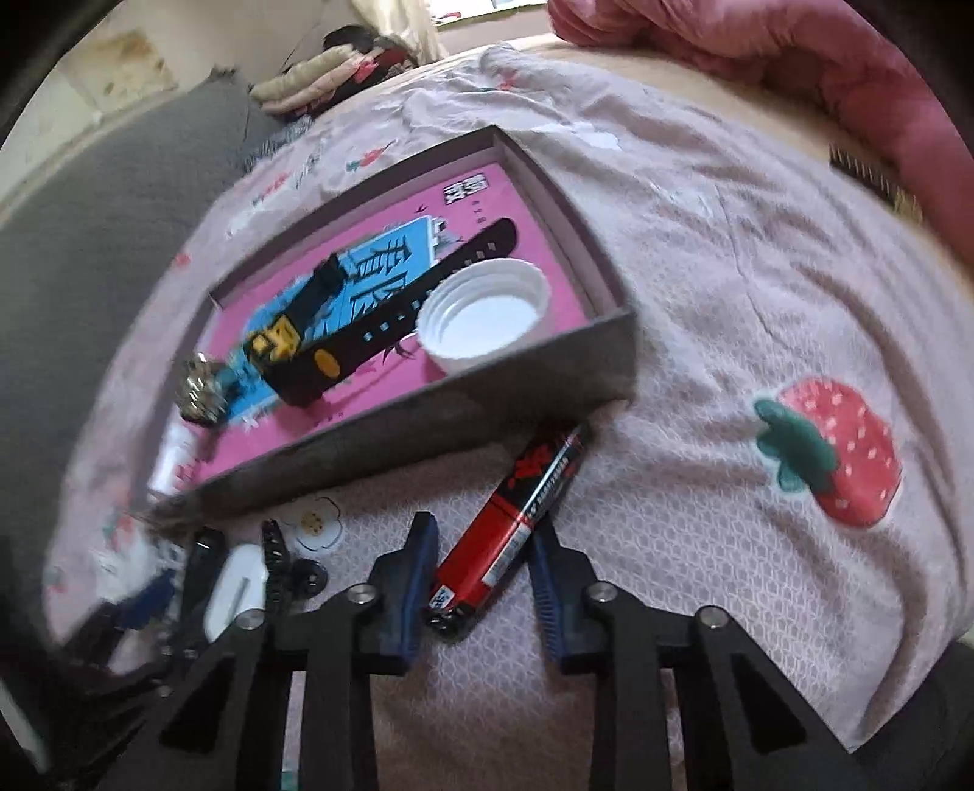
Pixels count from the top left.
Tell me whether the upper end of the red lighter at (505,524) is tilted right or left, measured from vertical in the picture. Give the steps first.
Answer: Ends: upper (576,417); lower (430,627)
Result: Right
